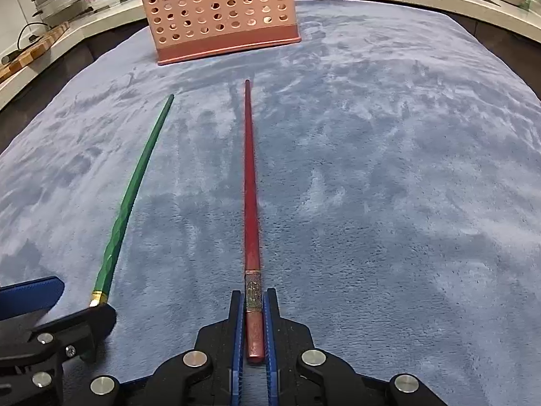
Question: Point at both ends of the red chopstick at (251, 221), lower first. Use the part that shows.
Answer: (255, 363) and (247, 79)

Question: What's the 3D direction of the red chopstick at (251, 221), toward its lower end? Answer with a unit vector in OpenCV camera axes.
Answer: x=0.06, y=0.72, z=-0.69

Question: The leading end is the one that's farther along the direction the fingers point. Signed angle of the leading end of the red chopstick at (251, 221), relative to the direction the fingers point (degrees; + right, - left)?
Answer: -2

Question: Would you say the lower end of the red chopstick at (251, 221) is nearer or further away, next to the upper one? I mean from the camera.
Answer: nearer

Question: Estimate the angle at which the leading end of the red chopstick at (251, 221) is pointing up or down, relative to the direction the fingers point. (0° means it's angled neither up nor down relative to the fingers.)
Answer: 36 deg up

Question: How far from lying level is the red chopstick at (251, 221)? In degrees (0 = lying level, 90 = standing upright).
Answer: 3 deg

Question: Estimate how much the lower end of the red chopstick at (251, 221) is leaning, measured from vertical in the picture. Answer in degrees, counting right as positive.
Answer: 2

